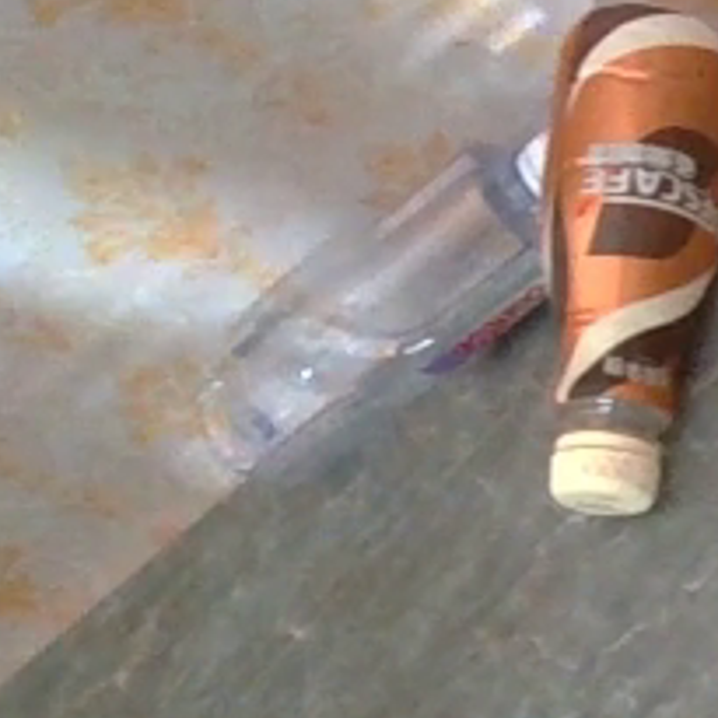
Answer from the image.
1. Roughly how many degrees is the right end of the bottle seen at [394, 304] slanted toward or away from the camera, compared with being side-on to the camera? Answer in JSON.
{"direction": "toward", "degrees": 32}
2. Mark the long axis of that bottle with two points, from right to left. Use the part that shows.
[564, 160] and [212, 458]
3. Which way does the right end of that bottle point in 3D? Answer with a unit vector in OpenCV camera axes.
[0.61, -0.57, -0.55]
